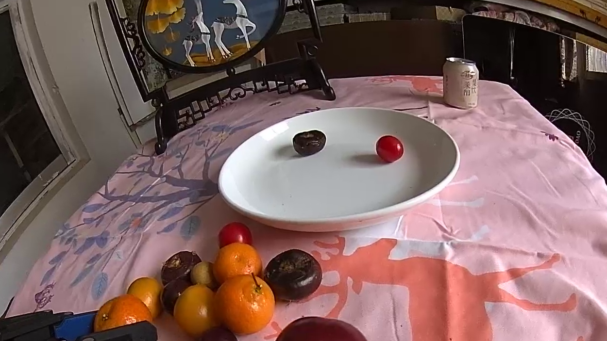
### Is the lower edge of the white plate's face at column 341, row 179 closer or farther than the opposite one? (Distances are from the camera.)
closer

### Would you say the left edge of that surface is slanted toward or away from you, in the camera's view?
away from me

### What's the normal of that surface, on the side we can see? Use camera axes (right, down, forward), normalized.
[-0.21, -0.84, -0.50]

